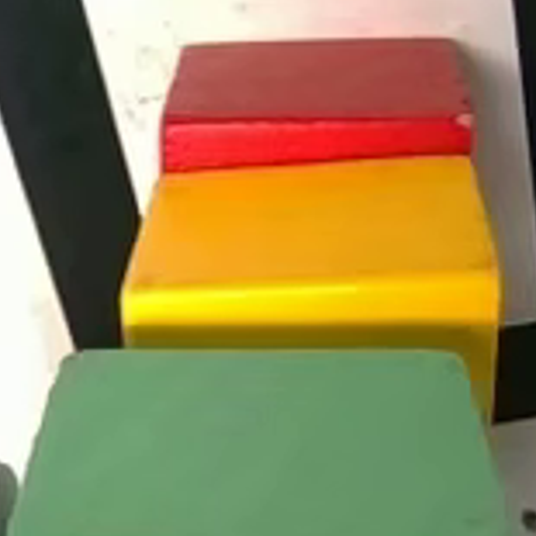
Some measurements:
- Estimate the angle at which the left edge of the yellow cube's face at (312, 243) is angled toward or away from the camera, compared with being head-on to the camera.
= 5 degrees away from the camera
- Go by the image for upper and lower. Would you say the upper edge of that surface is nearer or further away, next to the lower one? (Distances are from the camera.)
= Further away
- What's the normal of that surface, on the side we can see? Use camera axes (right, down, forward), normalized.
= x=-0.05, y=-0.93, z=-0.37
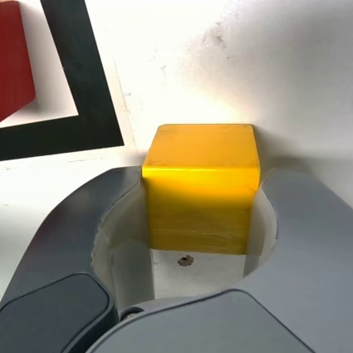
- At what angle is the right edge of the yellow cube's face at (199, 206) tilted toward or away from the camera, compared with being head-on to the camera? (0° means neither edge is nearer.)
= 6 degrees toward the camera
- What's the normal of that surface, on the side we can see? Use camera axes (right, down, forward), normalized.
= x=-0.15, y=0.45, z=-0.88
